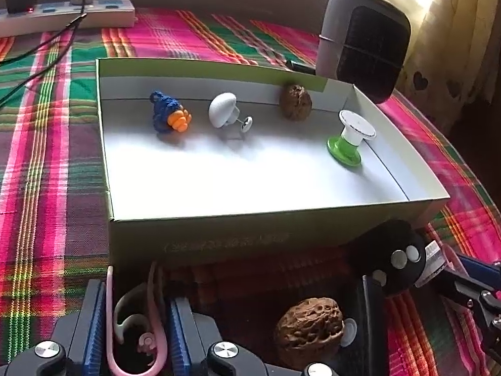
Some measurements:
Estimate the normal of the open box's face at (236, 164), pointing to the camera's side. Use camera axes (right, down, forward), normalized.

(0.33, -0.67, -0.66)

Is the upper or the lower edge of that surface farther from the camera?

Upper

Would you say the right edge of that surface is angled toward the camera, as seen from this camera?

No

